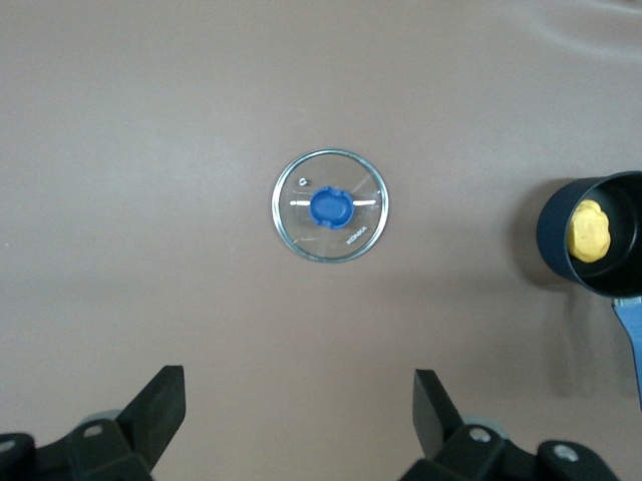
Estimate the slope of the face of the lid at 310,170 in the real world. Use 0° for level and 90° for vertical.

0 degrees

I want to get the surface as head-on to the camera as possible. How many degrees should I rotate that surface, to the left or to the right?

Turn it 2 degrees right

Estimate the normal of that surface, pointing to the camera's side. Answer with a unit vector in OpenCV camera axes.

x=-0.01, y=0.11, z=-0.99

